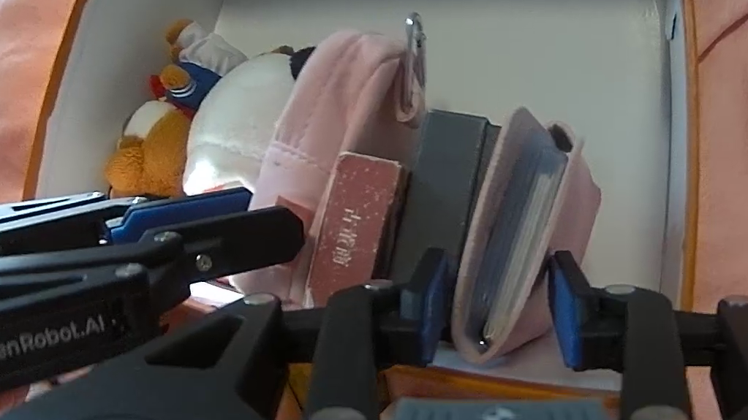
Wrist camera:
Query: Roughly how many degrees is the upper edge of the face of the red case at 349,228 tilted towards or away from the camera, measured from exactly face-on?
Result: Away by 9 degrees
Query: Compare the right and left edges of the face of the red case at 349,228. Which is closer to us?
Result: Right
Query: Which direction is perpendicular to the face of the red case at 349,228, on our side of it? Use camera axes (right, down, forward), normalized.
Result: (-0.44, -0.17, -0.88)
